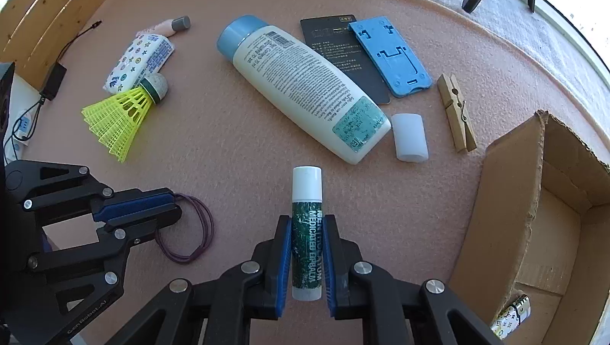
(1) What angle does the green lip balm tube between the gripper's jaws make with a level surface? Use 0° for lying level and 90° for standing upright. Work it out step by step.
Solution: Ends: lower (305, 300); upper (307, 166)
Axis, upper to lower (right, down, forward): [-0.02, 0.98, -0.19]
Up: [-0.11, -0.23, -0.97]
Result: 2°
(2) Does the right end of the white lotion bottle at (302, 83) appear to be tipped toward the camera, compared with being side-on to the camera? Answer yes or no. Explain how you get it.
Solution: Ends: right (373, 147); left (228, 24)
Axis, left to right (right, down, forward): [0.69, 0.71, -0.17]
Result: yes
